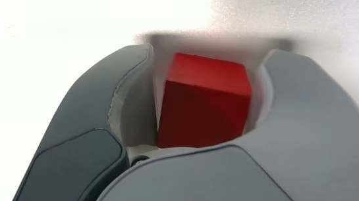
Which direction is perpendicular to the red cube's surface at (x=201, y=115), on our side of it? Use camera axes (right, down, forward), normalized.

[-0.11, 0.44, -0.89]

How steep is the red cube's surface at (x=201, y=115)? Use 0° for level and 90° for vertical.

7 degrees

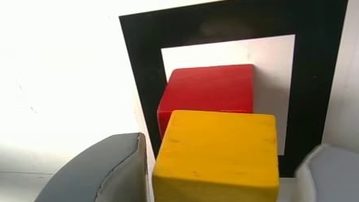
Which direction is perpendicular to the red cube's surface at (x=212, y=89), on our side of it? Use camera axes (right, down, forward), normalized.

[-0.13, -0.83, -0.54]

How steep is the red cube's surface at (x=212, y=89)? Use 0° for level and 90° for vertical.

88 degrees

